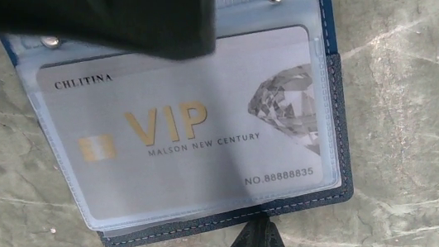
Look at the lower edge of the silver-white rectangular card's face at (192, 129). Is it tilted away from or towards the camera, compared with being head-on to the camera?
Away
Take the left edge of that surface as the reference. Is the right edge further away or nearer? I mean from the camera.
Nearer
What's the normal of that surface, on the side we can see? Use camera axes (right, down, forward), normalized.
(-0.08, 0.29, -0.95)
